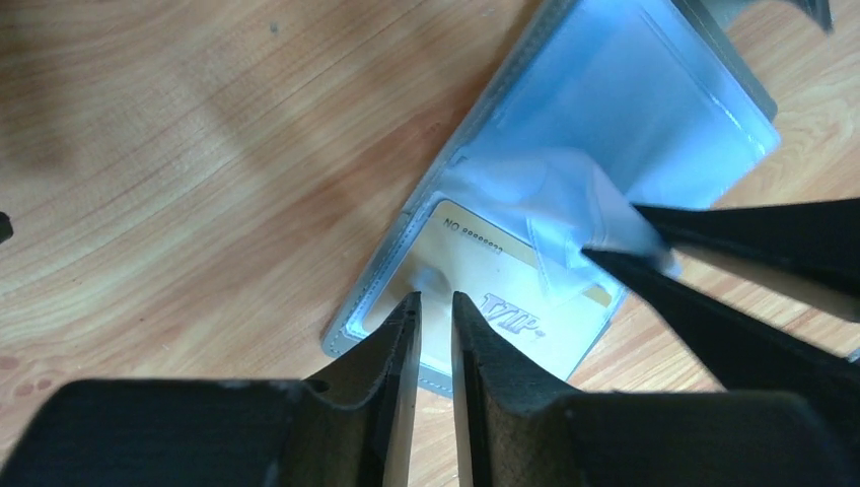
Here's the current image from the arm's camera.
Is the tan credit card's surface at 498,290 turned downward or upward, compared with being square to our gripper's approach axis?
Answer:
up
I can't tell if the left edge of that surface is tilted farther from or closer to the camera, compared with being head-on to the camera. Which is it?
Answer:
closer
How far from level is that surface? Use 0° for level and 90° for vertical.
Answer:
4°
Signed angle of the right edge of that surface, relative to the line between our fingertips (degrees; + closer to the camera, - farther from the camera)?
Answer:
-12
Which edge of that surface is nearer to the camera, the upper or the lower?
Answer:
upper
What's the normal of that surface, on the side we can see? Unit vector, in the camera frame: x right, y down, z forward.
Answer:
(0.20, 0.45, -0.87)
